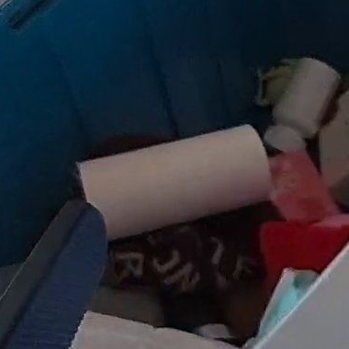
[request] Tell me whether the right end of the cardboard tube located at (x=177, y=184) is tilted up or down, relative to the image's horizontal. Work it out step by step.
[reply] Ends: right (x=268, y=158); left (x=86, y=208)
Result: up
